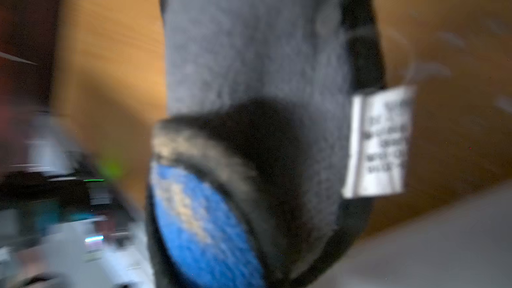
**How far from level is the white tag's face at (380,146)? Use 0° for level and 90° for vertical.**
35°

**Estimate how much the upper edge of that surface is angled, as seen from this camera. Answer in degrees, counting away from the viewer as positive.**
-3

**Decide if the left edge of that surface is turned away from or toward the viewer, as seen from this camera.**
Toward

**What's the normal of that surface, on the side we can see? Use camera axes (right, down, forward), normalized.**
(0.20, -0.01, -0.98)

